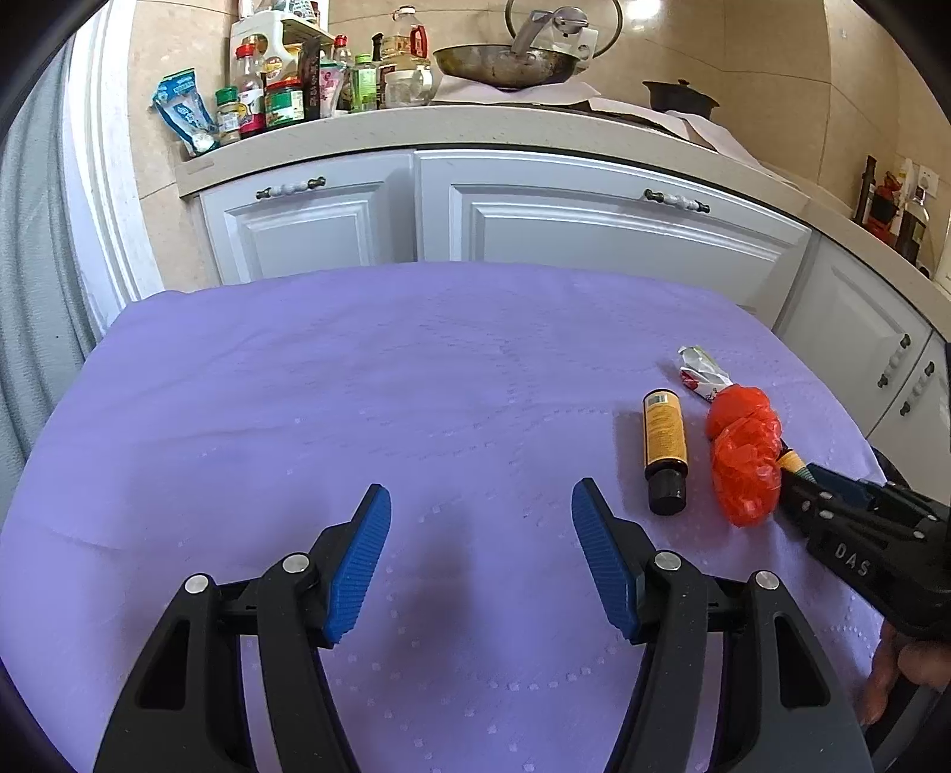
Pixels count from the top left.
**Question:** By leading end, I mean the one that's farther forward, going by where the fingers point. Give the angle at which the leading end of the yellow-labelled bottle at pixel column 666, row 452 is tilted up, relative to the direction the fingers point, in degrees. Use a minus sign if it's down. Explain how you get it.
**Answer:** Ends: upper column 661, row 389; lower column 666, row 515
Axis, lower to upper (right, down, forward): x=0.27, y=-0.72, z=0.64
Fingers: x=0.00, y=-0.23, z=0.97
Result: 35

